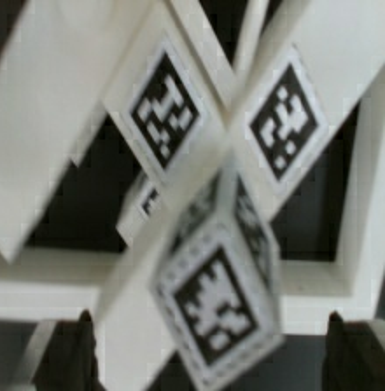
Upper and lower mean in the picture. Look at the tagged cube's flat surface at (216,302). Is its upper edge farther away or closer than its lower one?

closer

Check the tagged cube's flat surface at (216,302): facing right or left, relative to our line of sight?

left

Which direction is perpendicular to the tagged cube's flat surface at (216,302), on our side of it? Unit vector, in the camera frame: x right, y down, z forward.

(-0.20, 0.40, -0.90)

